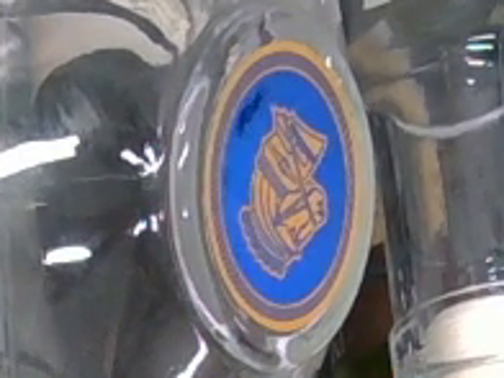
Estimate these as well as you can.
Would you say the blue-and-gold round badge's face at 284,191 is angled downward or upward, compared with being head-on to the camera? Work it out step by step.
Normal (right, down, forward): [0.62, -0.23, -0.75]
Result: upward
